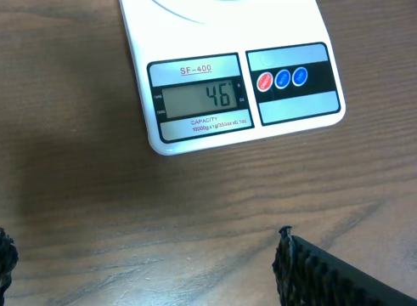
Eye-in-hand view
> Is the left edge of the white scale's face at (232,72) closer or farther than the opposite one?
Closer.
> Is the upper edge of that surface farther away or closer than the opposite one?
Farther away.
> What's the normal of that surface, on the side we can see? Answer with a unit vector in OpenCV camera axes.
x=0.36, y=-0.12, z=-0.93
